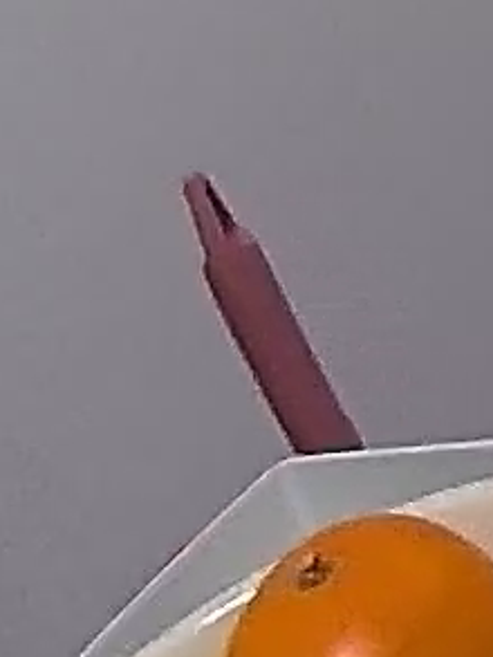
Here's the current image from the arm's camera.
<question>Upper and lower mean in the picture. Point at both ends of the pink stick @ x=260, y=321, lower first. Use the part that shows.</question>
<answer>x=336, y=466 and x=190, y=173</answer>
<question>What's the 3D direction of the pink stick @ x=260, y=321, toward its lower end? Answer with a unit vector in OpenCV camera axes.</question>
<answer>[0.50, 0.83, 0.24]</answer>
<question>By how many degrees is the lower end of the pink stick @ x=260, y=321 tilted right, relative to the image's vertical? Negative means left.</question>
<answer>26</answer>
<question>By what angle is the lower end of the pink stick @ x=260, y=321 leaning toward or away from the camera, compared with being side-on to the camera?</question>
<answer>away by 14 degrees</answer>
